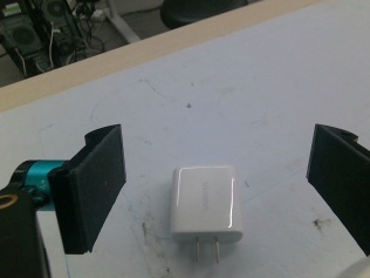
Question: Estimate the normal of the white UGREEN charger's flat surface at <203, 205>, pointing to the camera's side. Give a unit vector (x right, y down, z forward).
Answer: [-0.08, -0.64, -0.76]

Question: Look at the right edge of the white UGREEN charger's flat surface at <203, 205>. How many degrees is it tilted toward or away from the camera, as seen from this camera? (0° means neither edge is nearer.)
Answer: 2 deg toward

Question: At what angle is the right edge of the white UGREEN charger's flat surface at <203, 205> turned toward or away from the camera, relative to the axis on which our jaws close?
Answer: 3 deg toward

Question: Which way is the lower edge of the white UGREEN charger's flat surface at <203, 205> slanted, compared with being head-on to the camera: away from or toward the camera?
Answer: Toward

